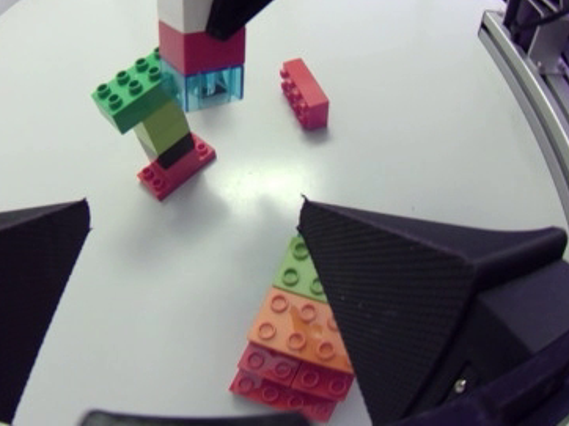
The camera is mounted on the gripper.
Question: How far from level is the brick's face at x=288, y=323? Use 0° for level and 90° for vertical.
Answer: 0 degrees.

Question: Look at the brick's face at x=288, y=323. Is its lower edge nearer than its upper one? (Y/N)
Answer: Y

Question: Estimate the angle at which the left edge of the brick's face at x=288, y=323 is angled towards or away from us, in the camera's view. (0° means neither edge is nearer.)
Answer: 1 degree towards.

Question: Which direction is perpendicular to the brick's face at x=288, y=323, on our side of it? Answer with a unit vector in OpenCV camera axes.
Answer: x=-0.01, y=-0.46, z=-0.89

